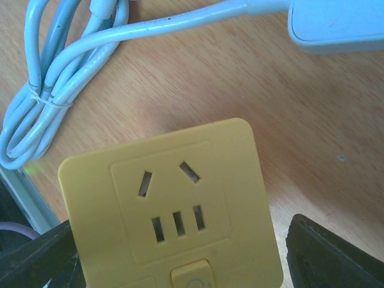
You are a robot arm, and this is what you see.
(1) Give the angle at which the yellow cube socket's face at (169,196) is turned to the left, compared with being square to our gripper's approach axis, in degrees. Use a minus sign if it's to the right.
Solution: -8
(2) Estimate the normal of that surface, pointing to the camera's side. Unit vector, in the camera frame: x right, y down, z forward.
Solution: (0.12, -0.03, -0.99)
